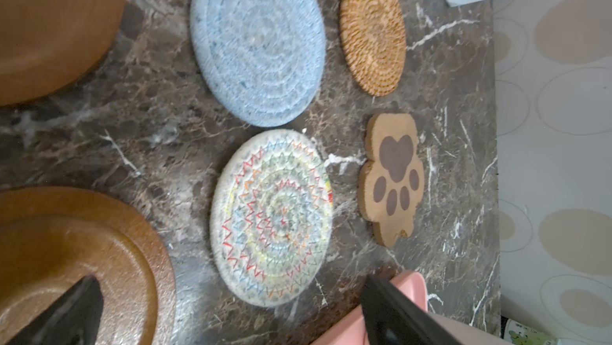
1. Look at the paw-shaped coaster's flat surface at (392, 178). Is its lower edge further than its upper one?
yes
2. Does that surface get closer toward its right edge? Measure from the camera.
no
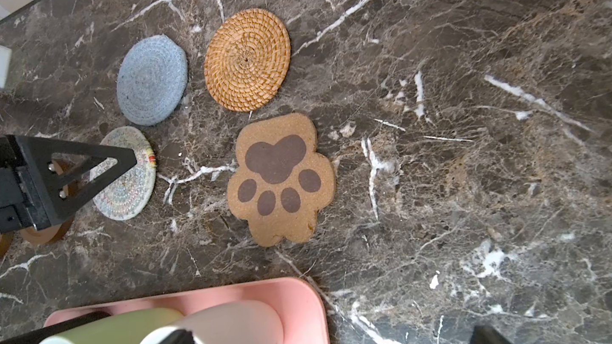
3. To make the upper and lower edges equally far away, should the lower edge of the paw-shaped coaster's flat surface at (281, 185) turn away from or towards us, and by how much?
turn it away from us by 5°
